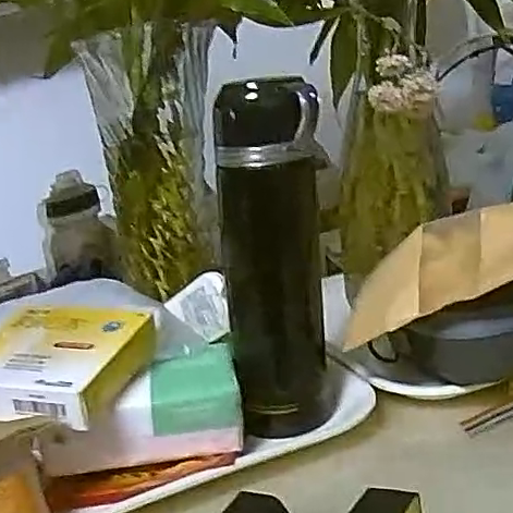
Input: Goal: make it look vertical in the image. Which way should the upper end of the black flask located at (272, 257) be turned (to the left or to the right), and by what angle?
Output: Turn it to the right by 4 deg.
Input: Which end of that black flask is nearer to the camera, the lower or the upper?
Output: The upper end.
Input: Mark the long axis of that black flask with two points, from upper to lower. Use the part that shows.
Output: (262, 77) and (290, 439)
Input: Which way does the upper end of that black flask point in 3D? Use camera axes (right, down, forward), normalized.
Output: (-0.10, -0.96, -0.26)
